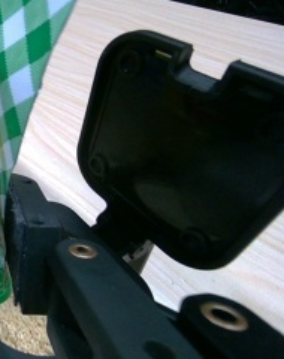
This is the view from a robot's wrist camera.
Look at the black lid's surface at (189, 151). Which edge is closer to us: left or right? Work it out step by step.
Normal (right, down, forward): x=-0.64, y=0.35, z=-0.68
Result: Right.

